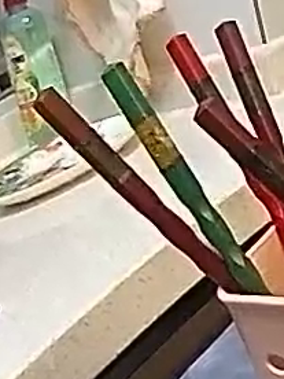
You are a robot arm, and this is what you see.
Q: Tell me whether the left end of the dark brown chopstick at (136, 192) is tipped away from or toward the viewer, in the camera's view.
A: Toward
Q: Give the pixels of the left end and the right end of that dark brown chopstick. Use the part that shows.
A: (38, 93) and (239, 290)
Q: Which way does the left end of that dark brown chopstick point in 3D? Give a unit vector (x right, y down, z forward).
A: (-0.70, -0.65, -0.29)
